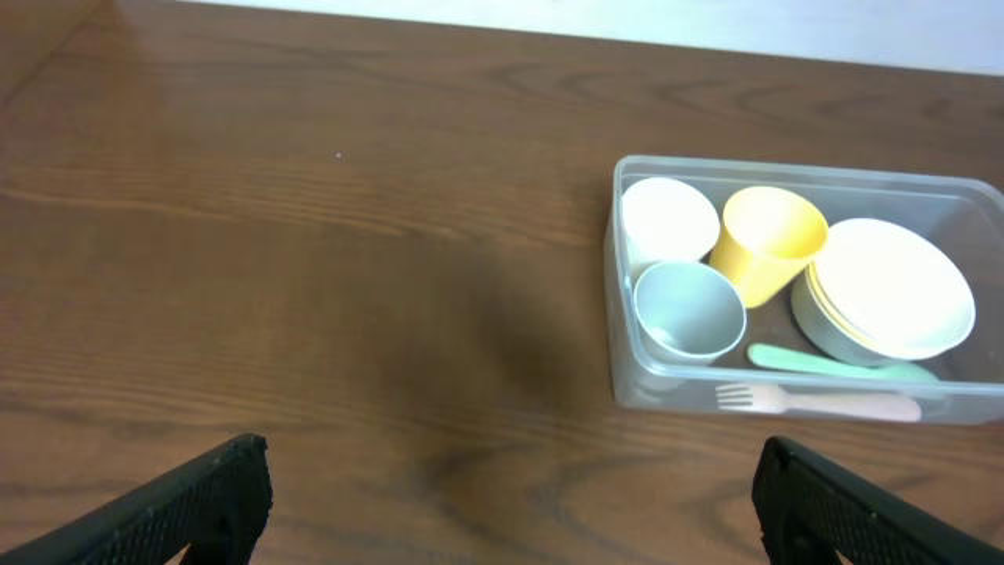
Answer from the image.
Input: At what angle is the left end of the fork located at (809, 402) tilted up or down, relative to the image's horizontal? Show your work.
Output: Ends: left (716, 396); right (921, 410)
Result: up by 4°
